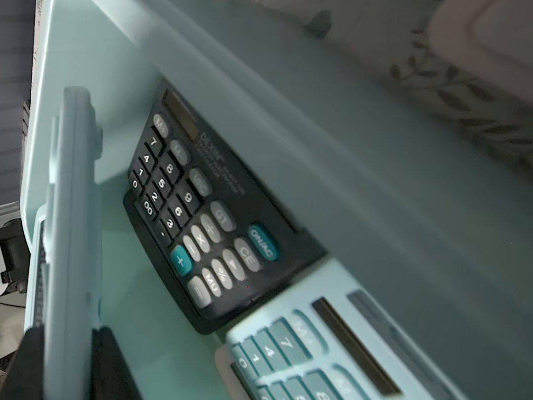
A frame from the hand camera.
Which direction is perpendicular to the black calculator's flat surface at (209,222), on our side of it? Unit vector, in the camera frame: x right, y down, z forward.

(-0.65, 0.32, -0.69)

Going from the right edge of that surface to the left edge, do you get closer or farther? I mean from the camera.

Farther.

